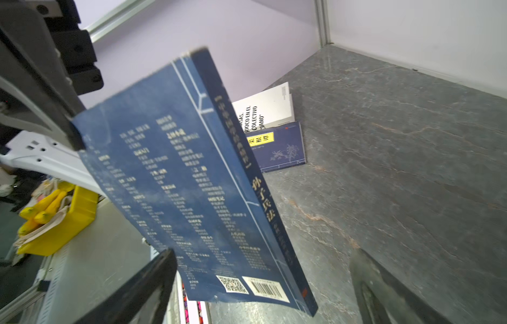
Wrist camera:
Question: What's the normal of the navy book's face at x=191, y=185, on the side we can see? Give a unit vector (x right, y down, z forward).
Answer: [-0.33, 0.53, -0.78]

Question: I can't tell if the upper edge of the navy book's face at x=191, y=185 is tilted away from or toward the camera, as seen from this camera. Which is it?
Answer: Toward

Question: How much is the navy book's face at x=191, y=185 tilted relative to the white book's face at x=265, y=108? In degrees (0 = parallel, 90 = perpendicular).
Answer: 64 deg

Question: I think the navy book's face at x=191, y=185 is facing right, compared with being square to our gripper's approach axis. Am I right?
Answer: No

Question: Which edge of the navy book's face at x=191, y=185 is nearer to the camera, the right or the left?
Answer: Right

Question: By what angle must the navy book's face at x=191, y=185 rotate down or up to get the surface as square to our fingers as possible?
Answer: Turn it 5 deg up

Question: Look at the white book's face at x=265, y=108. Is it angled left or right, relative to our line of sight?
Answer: Left

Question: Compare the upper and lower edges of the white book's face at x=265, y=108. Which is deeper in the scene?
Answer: Upper

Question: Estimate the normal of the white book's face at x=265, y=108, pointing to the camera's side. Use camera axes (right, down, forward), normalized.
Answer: [-0.42, -0.53, -0.73]

